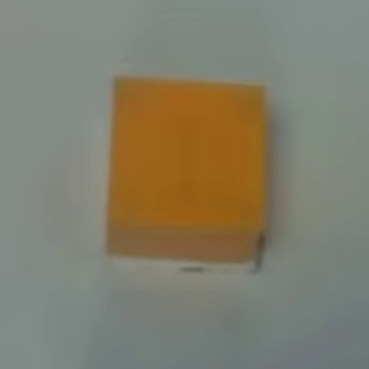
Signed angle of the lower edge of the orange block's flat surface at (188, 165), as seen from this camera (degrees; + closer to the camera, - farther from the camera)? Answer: 18
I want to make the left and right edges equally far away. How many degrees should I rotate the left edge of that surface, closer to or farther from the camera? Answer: turn it farther from the camera by 5 degrees
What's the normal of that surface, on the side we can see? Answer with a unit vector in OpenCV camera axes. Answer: [0.08, -0.30, -0.95]
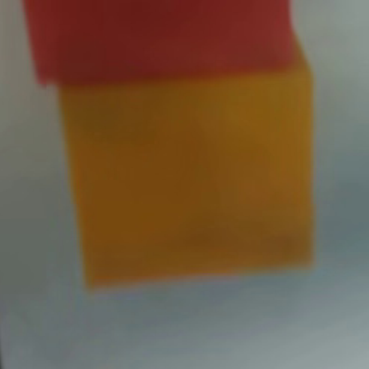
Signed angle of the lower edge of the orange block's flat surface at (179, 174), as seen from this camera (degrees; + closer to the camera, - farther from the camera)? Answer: -31
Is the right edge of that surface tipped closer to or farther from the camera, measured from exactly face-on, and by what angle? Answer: farther by 3 degrees
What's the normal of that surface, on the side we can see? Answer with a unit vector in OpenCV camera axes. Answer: [0.06, 0.53, -0.85]
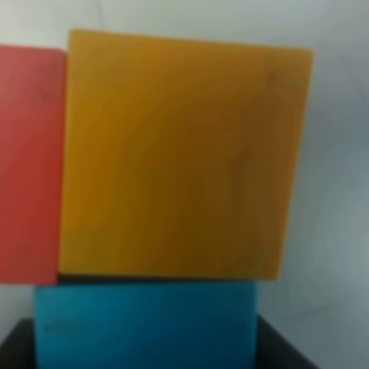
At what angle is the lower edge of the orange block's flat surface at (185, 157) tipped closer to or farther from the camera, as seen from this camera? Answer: farther by 5 degrees
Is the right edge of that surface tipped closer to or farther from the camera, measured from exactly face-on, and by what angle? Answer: farther by 11 degrees
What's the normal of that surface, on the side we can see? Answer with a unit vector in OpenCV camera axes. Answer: [0.18, 0.14, -0.97]
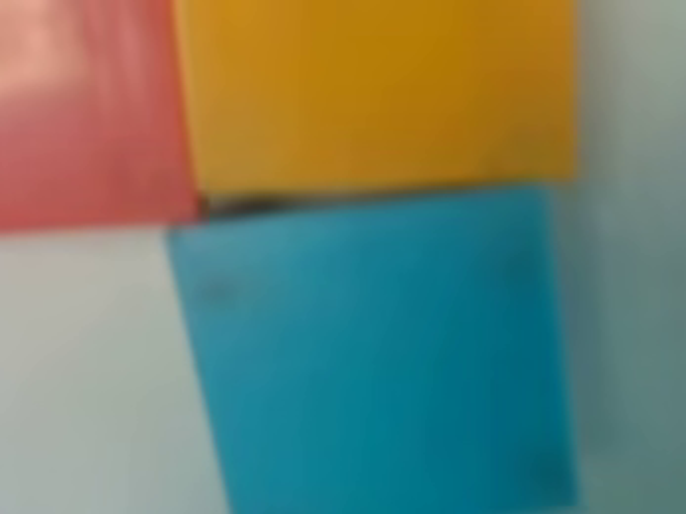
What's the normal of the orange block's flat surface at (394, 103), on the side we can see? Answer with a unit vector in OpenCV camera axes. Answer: [0.03, 0.12, -0.99]
